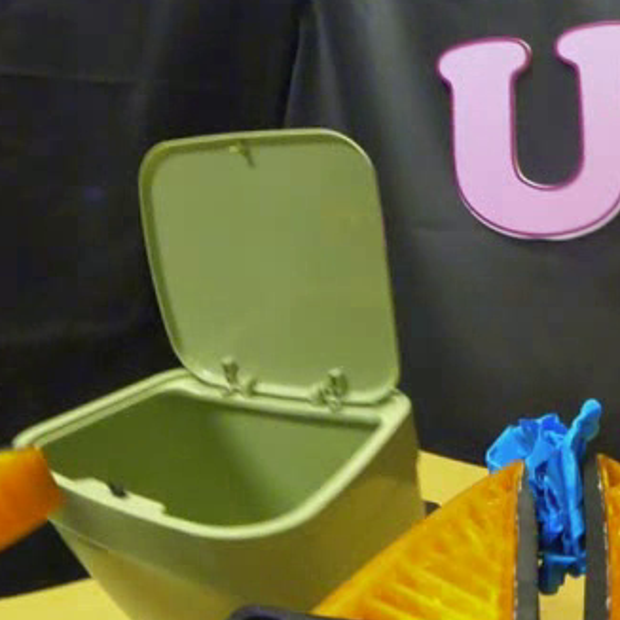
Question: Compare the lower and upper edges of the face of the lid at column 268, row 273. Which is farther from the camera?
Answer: Lower.

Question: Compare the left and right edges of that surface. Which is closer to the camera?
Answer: Right.

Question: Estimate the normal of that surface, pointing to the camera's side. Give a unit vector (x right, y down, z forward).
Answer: x=-0.43, y=0.31, z=-0.85

